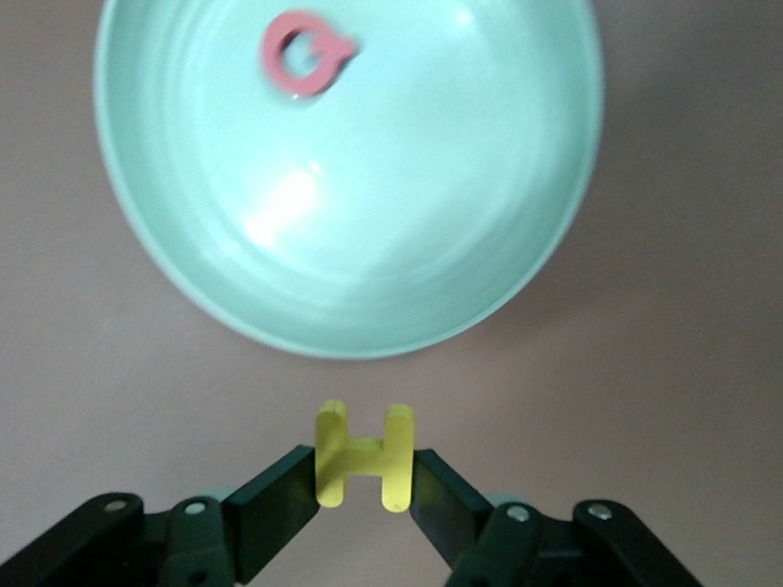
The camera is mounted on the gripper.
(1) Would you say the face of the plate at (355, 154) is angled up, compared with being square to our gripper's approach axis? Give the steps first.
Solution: Normal (right, down, forward): x=-0.05, y=0.25, z=-0.97
Fingers: x=0.01, y=-0.08, z=1.00
Result: No
